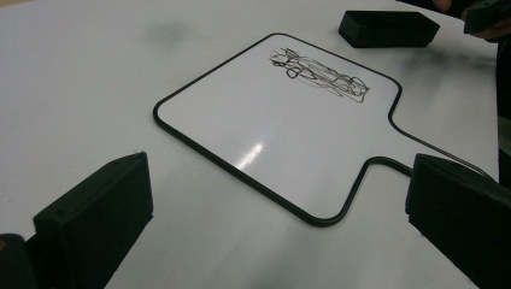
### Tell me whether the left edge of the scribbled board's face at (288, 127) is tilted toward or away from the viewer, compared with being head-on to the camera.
toward the viewer

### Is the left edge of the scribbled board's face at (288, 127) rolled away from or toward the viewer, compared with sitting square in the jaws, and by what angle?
toward the viewer by 6°

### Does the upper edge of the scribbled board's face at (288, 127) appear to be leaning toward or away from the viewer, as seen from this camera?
away from the viewer

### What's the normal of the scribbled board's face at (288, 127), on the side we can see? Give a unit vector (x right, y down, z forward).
[0.11, -0.66, -0.75]

